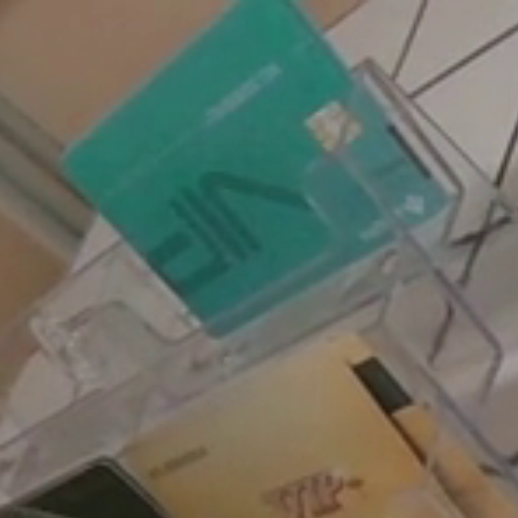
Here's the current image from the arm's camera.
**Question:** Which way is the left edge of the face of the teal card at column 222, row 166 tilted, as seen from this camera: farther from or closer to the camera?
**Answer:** Farther from the camera.

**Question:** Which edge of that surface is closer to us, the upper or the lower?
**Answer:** The upper edge.

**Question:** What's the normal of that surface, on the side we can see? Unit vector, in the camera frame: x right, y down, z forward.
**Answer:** (-0.43, 0.61, -0.67)

